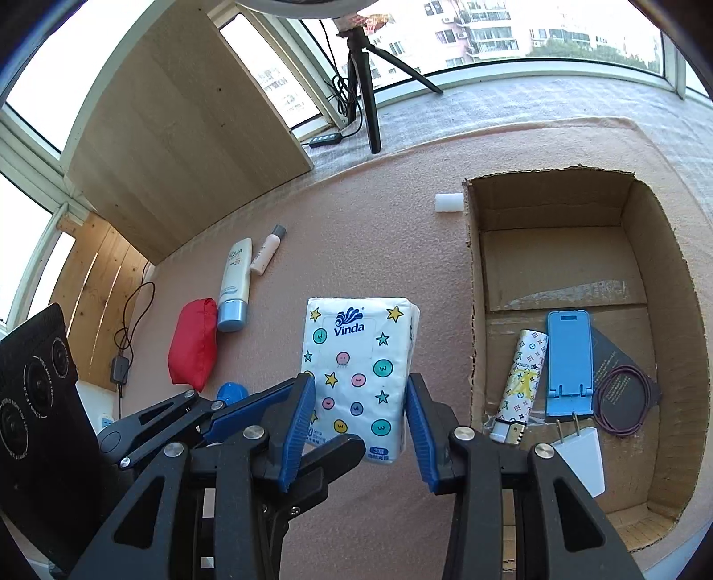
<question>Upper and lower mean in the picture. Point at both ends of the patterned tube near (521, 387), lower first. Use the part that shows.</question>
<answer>(501, 443) and (535, 330)</answer>
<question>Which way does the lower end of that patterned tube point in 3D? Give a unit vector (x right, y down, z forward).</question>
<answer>x=-0.41, y=0.86, z=-0.32</answer>
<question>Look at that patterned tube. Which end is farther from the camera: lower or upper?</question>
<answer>upper</answer>
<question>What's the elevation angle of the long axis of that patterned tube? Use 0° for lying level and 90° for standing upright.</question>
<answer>3 degrees</answer>
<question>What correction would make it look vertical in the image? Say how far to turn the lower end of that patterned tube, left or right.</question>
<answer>turn it 17 degrees right</answer>
